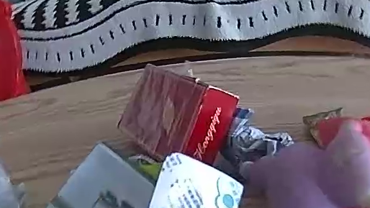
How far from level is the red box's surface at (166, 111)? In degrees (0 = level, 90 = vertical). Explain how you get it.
Normal (right, down, forward): (-0.79, -0.29, -0.55)
Up: (-0.16, -0.88, -0.44)
Result: 51°

